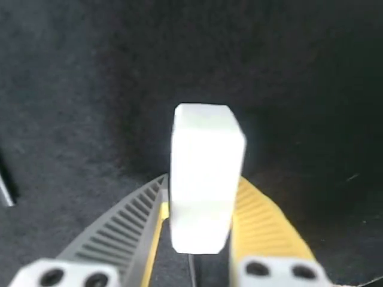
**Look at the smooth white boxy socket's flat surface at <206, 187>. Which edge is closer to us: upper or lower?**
upper

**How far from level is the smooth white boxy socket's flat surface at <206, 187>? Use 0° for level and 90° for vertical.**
2°

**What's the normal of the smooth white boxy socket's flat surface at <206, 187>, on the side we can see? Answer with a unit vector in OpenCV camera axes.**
[0.01, 0.52, -0.86]

